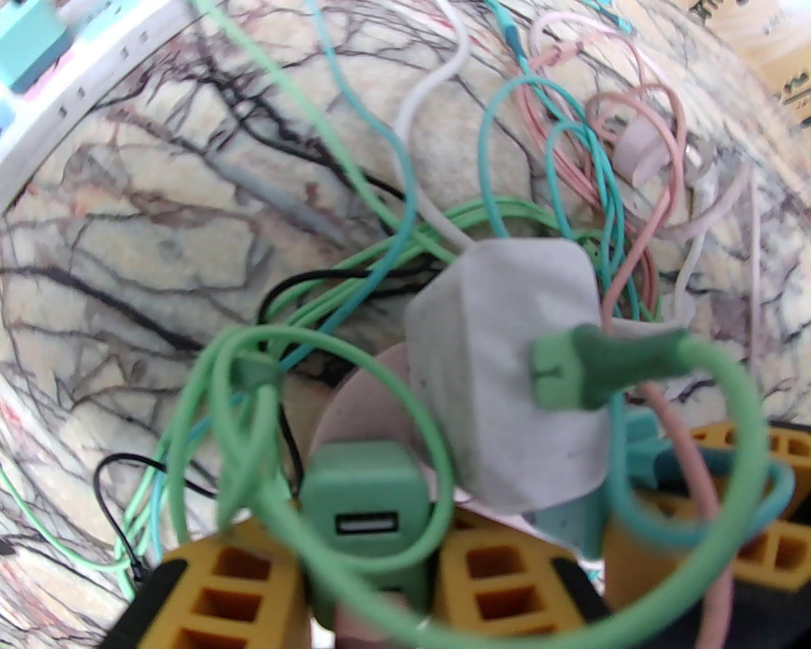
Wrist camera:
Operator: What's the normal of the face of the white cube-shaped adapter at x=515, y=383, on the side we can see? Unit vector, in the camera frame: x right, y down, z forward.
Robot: x=0.15, y=-0.13, z=-0.98
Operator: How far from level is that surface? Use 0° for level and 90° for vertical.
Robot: 2°
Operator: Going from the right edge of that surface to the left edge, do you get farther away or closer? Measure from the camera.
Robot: Closer
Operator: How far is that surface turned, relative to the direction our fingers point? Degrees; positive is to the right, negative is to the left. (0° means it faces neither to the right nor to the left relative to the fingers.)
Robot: 2
